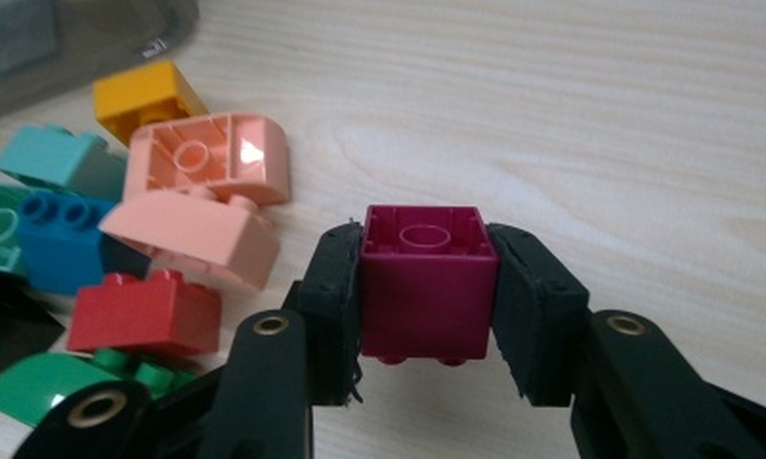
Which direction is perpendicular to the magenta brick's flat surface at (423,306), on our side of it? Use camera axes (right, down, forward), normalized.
[-0.07, 0.37, -0.93]
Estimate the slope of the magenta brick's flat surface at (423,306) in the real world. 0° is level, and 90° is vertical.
44 degrees
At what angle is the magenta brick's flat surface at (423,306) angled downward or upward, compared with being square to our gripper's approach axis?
4 degrees down
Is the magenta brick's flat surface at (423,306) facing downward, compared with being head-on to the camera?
Yes
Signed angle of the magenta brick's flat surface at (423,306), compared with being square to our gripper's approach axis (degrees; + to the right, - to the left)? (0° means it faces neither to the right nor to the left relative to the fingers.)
-4
